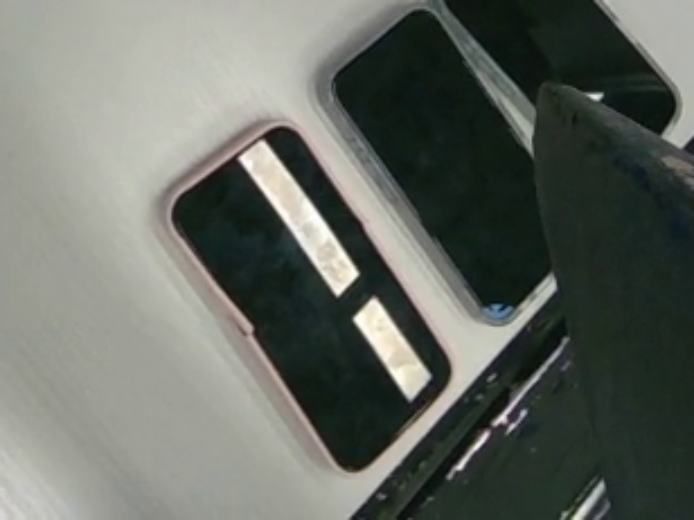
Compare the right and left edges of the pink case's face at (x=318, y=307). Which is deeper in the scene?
The right edge

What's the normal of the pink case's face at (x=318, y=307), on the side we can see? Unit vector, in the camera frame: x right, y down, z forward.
[0.43, 0.08, -0.90]

